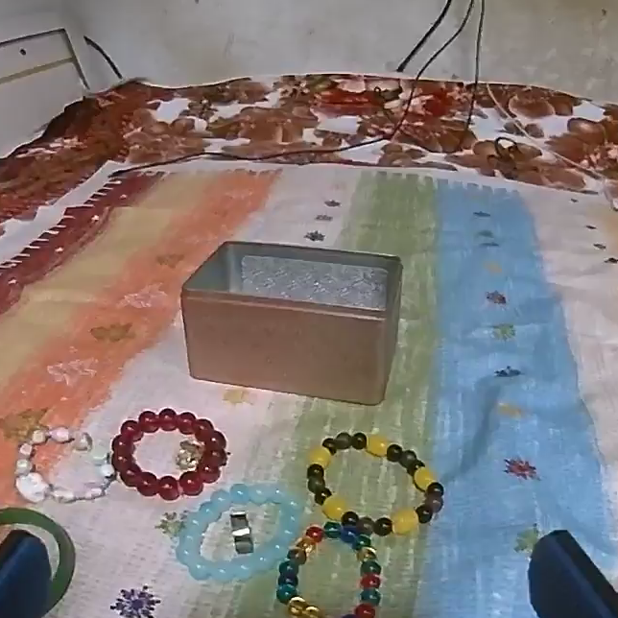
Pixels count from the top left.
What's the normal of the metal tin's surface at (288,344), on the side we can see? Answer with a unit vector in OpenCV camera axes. x=-0.24, y=0.44, z=-0.86
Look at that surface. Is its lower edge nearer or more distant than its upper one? More distant.
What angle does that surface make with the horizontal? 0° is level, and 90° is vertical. 87 deg.
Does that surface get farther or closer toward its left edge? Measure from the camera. Farther.
